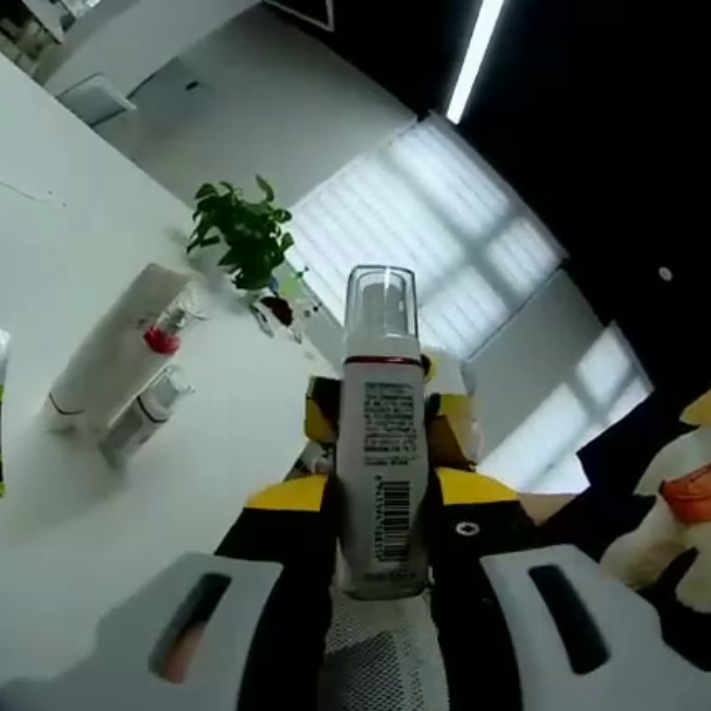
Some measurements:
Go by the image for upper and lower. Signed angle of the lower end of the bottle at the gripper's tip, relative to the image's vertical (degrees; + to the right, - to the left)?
-1

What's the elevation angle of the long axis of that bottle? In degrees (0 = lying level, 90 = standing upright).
37°

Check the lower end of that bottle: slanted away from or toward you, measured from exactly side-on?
toward me

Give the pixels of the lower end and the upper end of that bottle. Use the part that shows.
(379, 599) and (384, 265)

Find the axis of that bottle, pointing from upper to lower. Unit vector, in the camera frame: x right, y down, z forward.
(-0.04, 0.91, -0.42)

